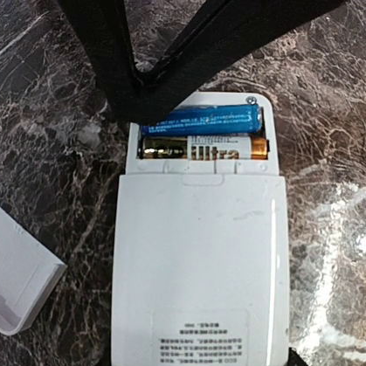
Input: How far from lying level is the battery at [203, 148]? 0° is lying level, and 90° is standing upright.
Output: 2 degrees
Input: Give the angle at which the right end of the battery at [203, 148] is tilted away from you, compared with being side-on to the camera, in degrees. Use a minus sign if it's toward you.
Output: 0
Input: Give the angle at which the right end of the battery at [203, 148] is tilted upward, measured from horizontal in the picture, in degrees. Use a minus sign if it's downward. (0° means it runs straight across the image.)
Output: 0
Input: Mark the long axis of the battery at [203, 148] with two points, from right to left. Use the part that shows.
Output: [268, 149] and [139, 149]
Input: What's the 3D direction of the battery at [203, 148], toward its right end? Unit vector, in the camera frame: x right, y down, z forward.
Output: [1.00, 0.00, -0.08]
